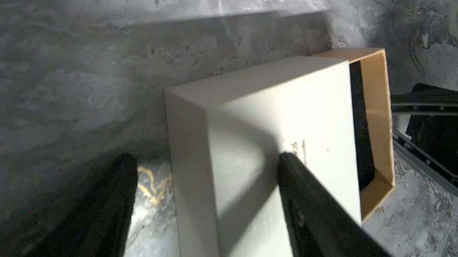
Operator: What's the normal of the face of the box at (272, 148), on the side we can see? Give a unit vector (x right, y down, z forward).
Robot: x=0.61, y=0.26, z=-0.75
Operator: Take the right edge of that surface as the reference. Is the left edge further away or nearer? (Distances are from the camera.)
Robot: Nearer.
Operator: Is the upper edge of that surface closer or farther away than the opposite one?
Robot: Closer.
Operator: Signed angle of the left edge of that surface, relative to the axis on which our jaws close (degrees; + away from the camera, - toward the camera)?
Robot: -32
